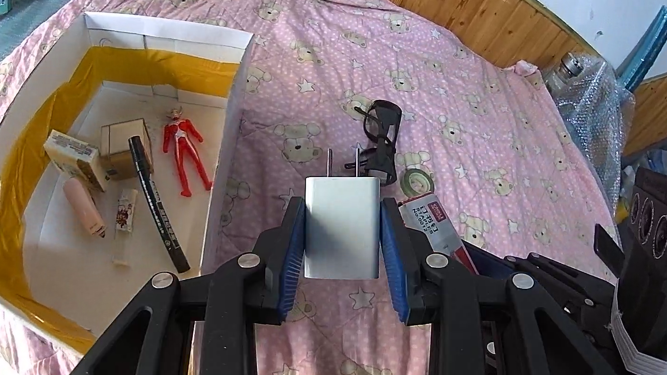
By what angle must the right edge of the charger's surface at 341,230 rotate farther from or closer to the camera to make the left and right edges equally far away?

Turn it 3° farther from the camera.

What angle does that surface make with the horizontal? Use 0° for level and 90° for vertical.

35°.

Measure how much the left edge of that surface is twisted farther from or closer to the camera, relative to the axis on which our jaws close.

4° farther from the camera.

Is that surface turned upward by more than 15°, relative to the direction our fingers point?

Yes.

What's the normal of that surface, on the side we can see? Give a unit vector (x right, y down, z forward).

[-0.09, 0.00, -1.00]

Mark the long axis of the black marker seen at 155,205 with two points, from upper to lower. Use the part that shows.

133,136 and 185,272

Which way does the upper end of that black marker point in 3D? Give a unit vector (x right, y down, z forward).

[-0.40, -0.91, -0.10]

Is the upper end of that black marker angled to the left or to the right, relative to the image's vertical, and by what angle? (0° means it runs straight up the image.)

21° to the left.

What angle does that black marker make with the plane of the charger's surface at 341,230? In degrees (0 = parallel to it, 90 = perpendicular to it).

8°.

